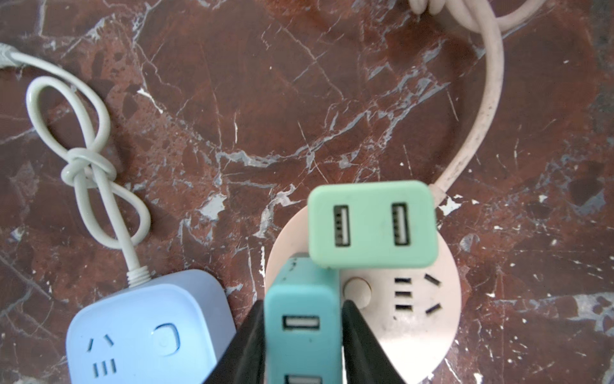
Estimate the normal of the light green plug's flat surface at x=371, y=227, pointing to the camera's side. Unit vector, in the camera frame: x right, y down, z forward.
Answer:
[-0.13, -0.08, -0.99]
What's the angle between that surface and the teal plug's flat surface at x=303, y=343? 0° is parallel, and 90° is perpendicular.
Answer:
5°
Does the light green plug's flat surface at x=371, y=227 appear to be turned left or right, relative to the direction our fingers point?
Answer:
left
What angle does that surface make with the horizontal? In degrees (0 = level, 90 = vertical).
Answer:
4°
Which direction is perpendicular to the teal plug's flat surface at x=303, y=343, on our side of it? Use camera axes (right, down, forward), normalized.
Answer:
[-0.07, -0.01, -1.00]
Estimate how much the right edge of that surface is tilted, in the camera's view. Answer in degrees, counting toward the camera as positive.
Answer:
6
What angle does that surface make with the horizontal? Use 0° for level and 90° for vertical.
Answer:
3°
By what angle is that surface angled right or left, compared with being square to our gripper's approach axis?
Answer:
left by 5°
